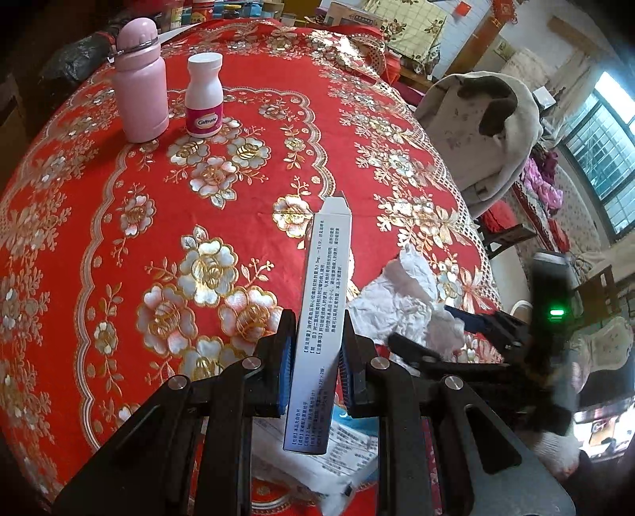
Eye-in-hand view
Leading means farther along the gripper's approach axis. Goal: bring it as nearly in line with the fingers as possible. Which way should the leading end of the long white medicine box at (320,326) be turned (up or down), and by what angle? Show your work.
Ends: upper (334,196); lower (304,454)
Axis, lower to upper (right, down, forward): [0.11, -0.94, 0.32]
Fingers: [-0.02, -0.26, 0.97]
Result: turn it down by 57 deg

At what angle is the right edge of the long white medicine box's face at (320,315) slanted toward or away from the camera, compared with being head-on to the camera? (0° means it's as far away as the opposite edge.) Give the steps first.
Normal (right, down, forward): [0.00, -0.33, -0.95]
Result: away by 1 deg

